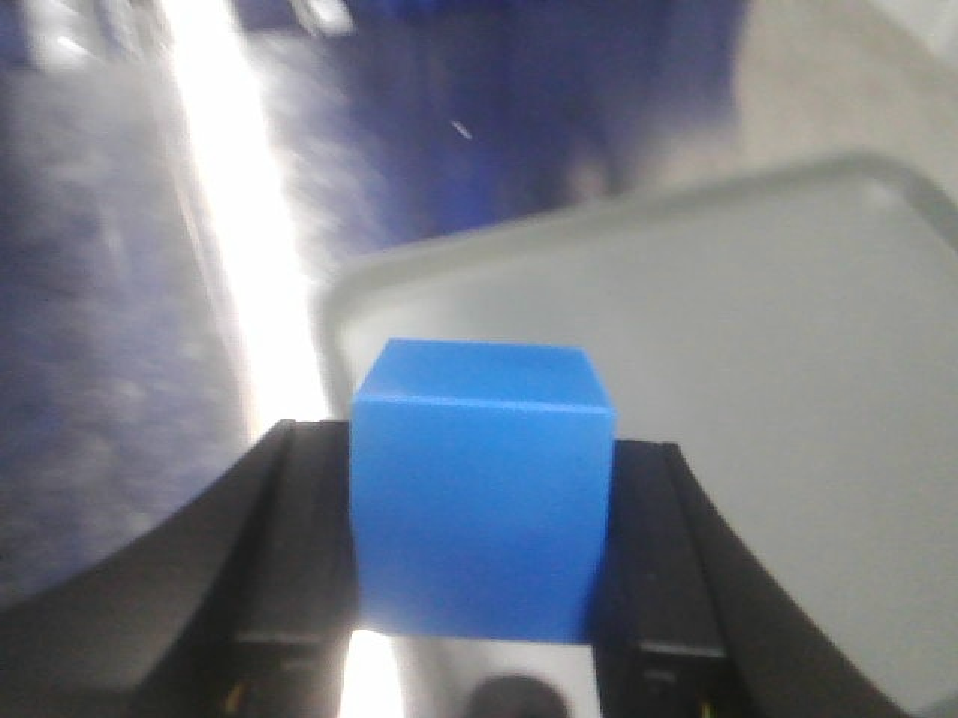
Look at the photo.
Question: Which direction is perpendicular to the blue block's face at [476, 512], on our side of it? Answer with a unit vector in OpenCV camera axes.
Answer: [0.02, 0.37, -0.93]

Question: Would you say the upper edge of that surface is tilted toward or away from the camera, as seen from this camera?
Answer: toward

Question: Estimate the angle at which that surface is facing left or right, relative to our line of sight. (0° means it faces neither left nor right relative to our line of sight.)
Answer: 1 degree right

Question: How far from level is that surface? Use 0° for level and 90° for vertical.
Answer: 56 degrees

